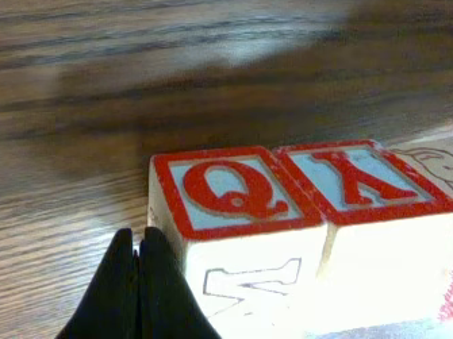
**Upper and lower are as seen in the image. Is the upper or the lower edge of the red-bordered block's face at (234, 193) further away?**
the upper edge

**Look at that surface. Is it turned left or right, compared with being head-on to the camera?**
right

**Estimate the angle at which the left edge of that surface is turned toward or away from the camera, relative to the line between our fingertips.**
0°

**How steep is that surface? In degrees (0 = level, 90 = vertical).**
87°

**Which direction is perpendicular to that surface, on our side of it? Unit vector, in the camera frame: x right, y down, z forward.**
x=0.11, y=-0.80, z=-0.59

